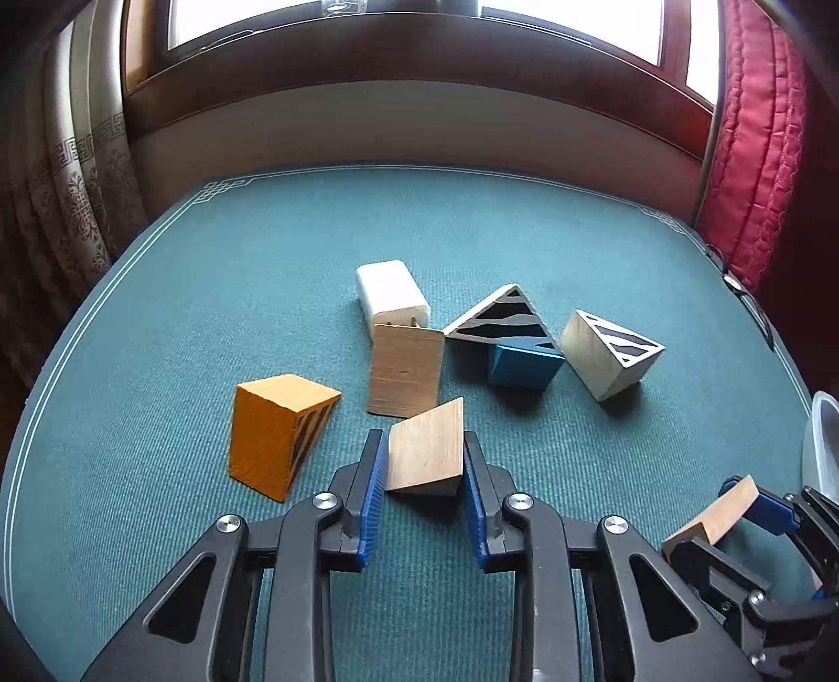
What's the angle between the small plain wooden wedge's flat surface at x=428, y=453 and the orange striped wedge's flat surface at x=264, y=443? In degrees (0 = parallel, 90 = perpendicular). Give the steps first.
Normal (right, down, forward): [-0.66, -0.49, -0.57]
Other normal: [-0.14, 0.02, -0.99]
Result: 49°
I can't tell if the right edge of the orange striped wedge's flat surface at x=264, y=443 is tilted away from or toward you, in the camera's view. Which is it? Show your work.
Normal (right, down, forward): [-0.14, 0.02, -0.99]
Result: Toward me
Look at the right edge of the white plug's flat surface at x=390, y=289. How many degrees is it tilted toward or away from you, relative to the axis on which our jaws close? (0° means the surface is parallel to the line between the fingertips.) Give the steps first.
Normal (right, down, forward): [0.05, -0.69, -0.72]
Line between the fingertips: [1.00, 0.01, 0.01]
Result: 2° away from me
